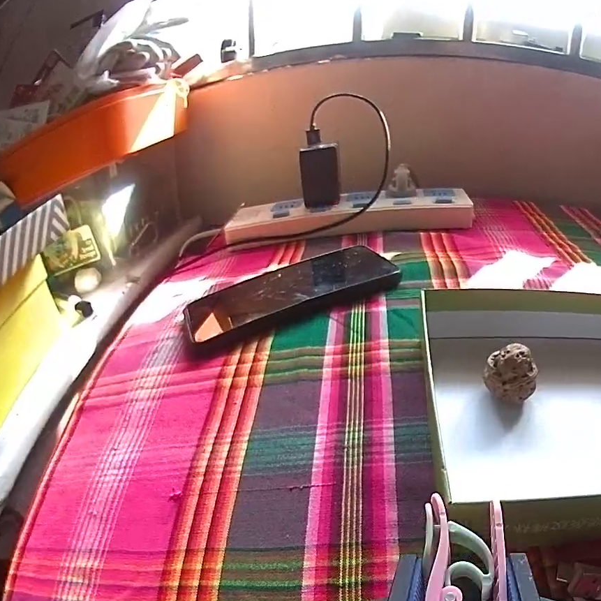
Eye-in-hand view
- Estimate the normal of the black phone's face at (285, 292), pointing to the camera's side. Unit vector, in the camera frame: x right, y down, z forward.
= (-0.18, -0.87, -0.46)
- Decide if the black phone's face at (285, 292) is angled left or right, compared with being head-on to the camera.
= left
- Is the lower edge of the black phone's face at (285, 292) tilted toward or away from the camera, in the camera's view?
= toward the camera
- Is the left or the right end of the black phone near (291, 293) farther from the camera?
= the right end
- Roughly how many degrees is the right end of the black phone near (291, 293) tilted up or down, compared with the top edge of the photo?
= 20 deg up
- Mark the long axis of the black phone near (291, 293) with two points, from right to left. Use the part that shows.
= (398, 259) and (188, 335)
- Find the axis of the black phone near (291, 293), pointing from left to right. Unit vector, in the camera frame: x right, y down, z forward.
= (0.92, -0.31, 0.24)
